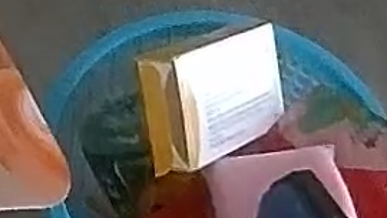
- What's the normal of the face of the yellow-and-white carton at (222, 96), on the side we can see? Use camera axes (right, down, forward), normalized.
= x=0.74, y=0.03, z=-0.68
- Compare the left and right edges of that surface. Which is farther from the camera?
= The right edge
